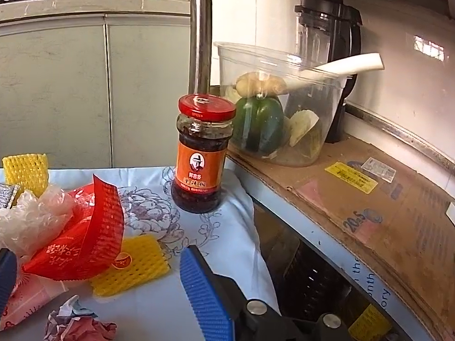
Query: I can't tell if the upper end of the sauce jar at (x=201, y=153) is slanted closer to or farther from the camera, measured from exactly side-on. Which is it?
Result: Closer to the camera.
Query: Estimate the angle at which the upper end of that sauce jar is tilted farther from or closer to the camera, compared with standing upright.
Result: Closer to the camera by 2 deg.
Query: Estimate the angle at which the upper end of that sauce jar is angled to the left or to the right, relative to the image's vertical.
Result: To the right by 7 deg.
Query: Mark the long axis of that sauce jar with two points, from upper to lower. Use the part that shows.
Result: (x=206, y=94) and (x=192, y=212)
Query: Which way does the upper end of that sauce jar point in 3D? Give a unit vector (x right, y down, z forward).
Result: x=0.17, y=-0.85, z=-0.49
